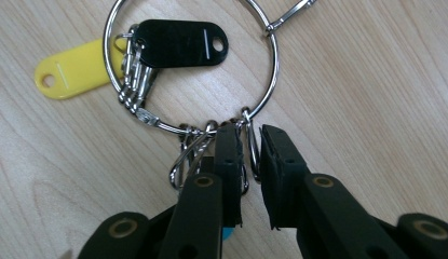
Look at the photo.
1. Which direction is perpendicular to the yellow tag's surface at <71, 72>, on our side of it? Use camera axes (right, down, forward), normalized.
(0.09, -0.05, -0.99)
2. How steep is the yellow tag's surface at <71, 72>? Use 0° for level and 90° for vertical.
2°
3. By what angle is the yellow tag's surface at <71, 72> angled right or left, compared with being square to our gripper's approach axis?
right by 6°
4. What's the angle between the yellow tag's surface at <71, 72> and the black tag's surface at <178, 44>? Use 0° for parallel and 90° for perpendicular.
16°
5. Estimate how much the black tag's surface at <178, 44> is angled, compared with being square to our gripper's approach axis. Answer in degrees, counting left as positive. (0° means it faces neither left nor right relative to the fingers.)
-22
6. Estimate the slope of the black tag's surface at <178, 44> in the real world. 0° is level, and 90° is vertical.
14°
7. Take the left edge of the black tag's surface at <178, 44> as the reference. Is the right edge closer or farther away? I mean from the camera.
farther away
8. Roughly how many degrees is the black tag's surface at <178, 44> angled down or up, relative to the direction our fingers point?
up by 16°
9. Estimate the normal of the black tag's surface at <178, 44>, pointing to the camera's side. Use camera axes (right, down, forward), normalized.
(0.34, 0.04, -0.94)
